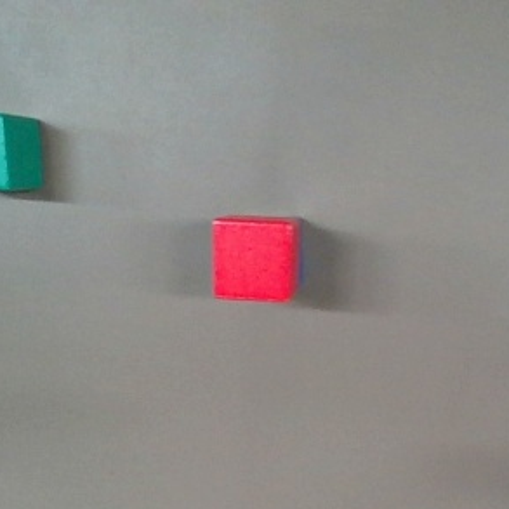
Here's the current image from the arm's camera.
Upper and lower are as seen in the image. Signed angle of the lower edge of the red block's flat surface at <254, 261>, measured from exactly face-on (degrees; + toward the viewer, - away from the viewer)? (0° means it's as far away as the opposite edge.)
-6
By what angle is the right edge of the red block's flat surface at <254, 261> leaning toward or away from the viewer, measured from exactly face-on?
12 degrees toward the viewer.
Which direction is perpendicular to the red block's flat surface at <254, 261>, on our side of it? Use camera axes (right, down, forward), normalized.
x=-0.20, y=0.10, z=-0.97
